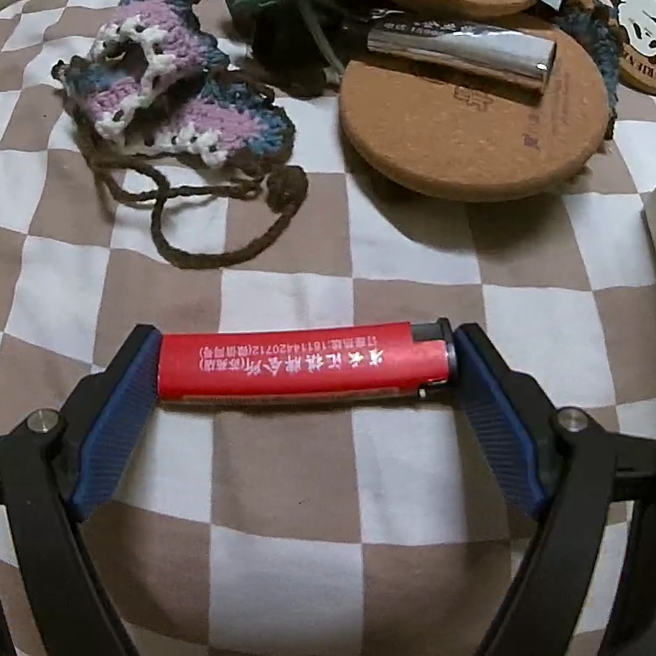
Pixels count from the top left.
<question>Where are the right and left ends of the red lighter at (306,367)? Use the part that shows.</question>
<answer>(454,359) and (157,363)</answer>
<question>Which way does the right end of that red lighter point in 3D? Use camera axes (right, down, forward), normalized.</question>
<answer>[1.00, -0.02, -0.01]</answer>
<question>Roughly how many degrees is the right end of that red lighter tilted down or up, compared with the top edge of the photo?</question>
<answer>1 degree up.</answer>
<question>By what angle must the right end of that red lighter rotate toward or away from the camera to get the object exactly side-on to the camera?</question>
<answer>Turn it 4 degrees away from the camera.</answer>
